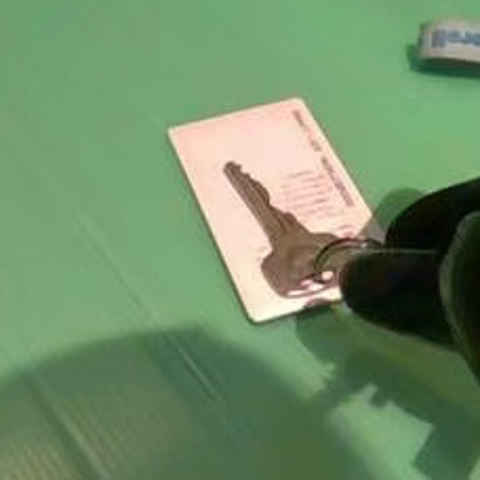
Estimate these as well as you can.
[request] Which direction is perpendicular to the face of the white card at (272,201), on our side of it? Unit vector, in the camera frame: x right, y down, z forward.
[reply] x=0.09, y=-0.58, z=-0.81
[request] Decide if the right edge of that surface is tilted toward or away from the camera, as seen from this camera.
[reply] away from the camera
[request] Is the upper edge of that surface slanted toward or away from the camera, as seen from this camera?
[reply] away from the camera
